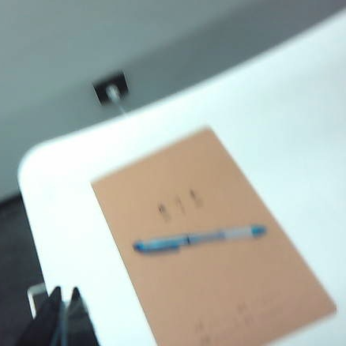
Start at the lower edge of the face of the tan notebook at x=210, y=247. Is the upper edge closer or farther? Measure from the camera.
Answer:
farther
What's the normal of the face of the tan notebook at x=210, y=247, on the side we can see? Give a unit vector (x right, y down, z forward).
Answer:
x=-0.07, y=-0.45, z=-0.89
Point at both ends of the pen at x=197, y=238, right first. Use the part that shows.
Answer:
x=265, y=228 and x=133, y=248
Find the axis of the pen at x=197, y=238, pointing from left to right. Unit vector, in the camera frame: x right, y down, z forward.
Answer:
x=0.98, y=-0.19, z=0.04
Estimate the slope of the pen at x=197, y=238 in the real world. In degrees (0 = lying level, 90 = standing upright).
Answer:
1°
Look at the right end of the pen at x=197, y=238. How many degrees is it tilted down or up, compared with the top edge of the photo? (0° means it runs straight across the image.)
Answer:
up by 9°
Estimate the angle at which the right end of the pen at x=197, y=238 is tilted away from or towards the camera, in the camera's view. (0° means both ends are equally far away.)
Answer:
away by 4°
